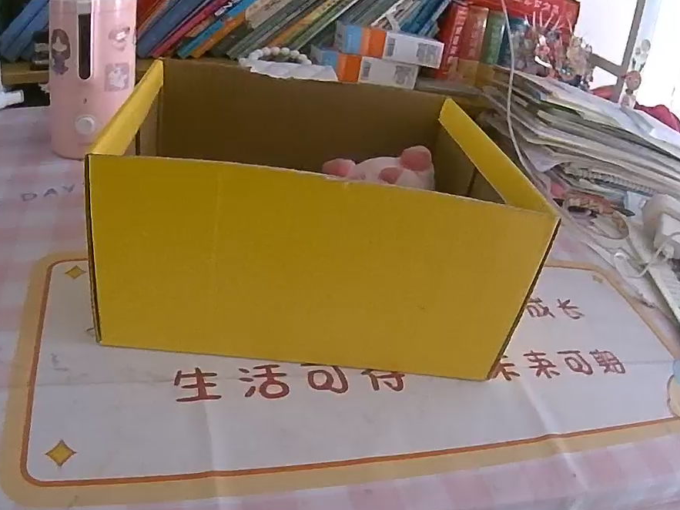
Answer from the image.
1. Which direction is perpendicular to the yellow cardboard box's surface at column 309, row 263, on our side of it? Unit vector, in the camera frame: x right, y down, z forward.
(0.11, 0.54, -0.84)
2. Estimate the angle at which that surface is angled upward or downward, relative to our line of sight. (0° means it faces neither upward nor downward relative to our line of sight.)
Downward by 34 deg
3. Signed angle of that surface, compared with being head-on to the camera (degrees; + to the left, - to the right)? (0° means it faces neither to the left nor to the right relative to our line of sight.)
-4
